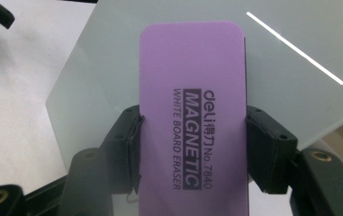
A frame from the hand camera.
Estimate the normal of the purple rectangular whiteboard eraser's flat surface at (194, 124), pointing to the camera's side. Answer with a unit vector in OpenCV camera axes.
x=-0.13, y=-0.03, z=-0.99
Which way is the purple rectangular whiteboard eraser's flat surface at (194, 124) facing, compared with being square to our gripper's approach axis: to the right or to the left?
Left
